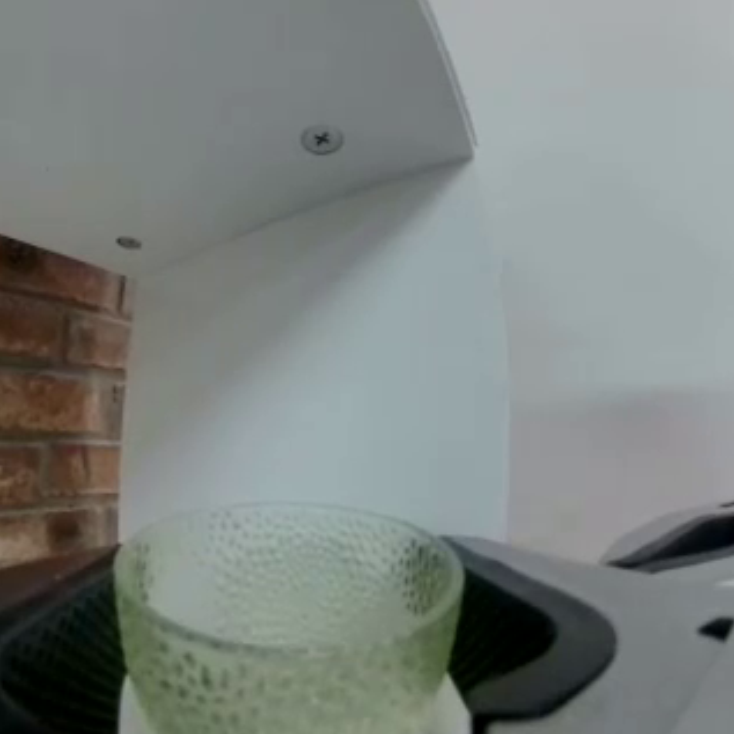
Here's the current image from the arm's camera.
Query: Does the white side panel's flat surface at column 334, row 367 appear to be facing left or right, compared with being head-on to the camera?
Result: Left
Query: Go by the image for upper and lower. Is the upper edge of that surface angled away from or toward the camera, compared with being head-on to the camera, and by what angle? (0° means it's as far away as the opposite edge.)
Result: Away by 9 degrees
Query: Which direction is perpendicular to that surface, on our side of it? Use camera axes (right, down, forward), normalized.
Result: (-0.37, -0.13, -0.92)
